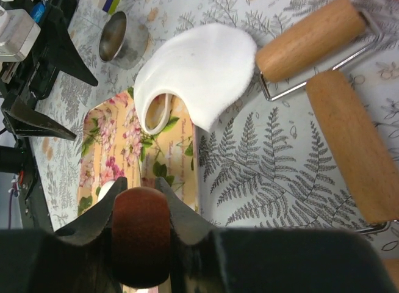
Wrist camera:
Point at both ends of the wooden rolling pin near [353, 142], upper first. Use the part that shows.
[322, 72] and [388, 222]

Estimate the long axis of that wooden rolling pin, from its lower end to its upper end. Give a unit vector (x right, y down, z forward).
x=-0.17, y=-0.92, z=0.36

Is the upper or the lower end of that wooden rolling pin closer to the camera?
lower

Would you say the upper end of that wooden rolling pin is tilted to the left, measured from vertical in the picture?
yes

